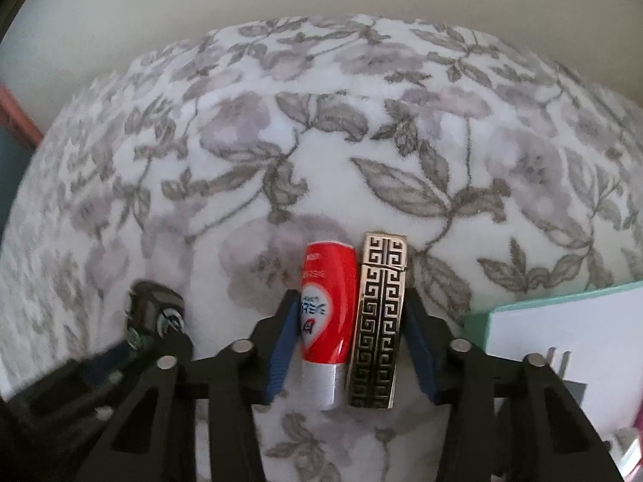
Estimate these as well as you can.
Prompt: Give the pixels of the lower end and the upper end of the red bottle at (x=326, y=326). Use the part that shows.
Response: (x=324, y=410) and (x=330, y=241)

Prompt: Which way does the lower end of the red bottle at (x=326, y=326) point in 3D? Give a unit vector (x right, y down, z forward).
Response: x=-0.06, y=0.99, z=-0.09

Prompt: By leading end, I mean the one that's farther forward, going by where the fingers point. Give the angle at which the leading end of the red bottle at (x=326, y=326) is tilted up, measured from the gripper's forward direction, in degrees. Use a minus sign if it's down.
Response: 66

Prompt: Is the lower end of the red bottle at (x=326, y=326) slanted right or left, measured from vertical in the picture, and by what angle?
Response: Left by 2 deg.

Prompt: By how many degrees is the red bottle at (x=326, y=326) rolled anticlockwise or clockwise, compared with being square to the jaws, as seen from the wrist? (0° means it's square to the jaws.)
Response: Clockwise by 3 deg.

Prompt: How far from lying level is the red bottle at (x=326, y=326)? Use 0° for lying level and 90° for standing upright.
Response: 12 deg.

